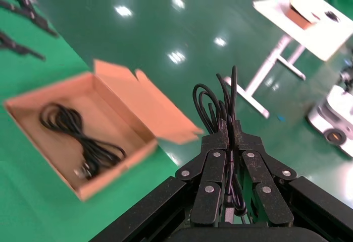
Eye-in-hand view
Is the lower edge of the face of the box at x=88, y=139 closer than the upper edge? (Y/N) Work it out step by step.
Normal (right, down, forward): [0.26, -0.58, -0.77]
Result: Y

